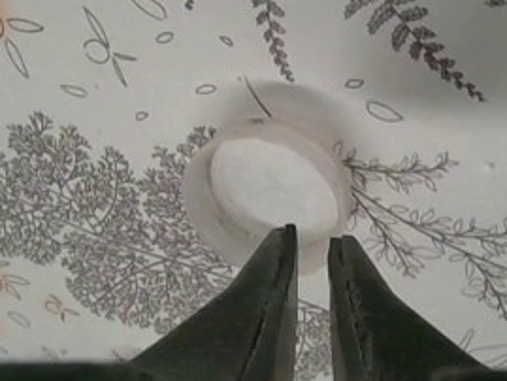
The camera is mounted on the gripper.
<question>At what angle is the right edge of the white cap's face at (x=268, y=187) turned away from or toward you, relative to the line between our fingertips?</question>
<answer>17° toward</answer>
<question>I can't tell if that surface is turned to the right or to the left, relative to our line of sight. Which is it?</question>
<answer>left</answer>
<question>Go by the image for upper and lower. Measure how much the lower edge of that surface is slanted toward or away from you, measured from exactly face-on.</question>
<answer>35° away</answer>
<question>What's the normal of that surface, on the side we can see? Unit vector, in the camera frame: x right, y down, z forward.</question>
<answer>[-0.36, 0.54, -0.76]</answer>
